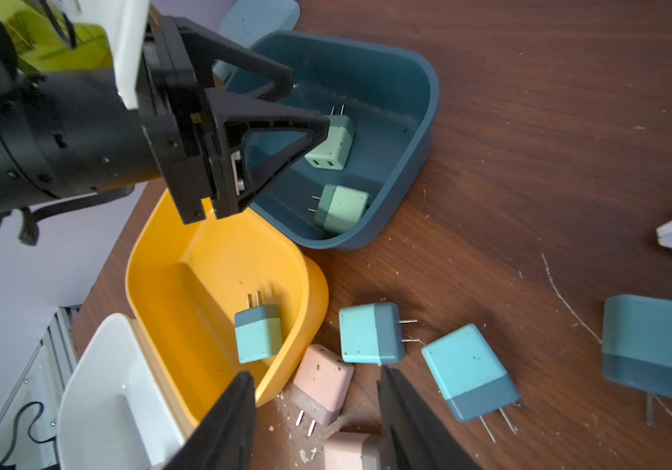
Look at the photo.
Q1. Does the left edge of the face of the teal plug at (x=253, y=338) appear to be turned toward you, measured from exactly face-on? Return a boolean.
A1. false

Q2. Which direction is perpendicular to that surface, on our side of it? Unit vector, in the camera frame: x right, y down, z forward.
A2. (-0.37, -0.13, -0.92)

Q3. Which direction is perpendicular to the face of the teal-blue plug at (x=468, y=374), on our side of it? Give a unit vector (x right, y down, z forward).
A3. (-0.45, -0.31, -0.84)

